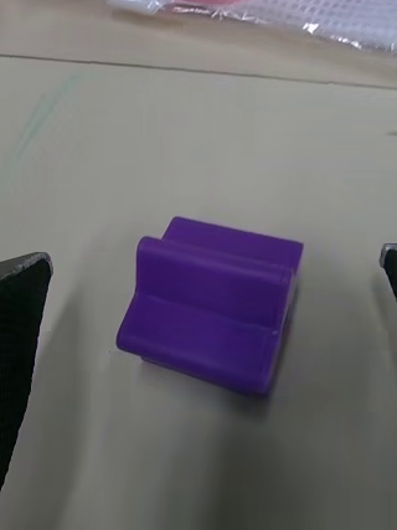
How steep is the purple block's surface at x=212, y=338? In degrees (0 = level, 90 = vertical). 9°
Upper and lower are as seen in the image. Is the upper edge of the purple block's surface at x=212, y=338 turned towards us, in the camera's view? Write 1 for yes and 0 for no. 0
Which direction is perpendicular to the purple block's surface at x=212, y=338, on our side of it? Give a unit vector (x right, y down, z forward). x=-0.07, y=-0.46, z=-0.88
